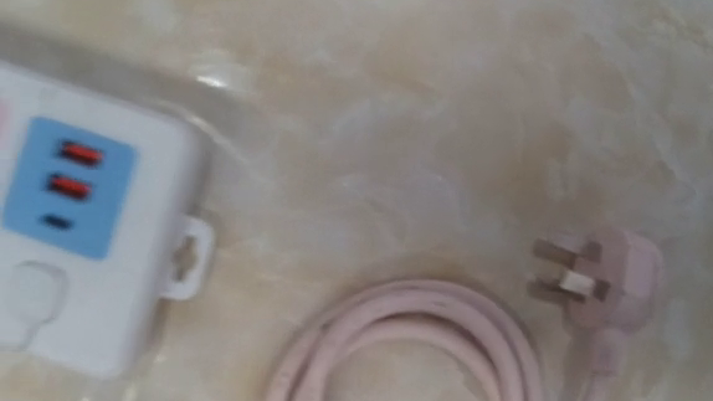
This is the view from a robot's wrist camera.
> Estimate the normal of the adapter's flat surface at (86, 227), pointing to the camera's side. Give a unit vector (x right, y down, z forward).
x=0.16, y=-0.05, z=-0.99
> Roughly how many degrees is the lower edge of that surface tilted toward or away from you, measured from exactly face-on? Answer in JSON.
{"direction": "toward", "degrees": 1}
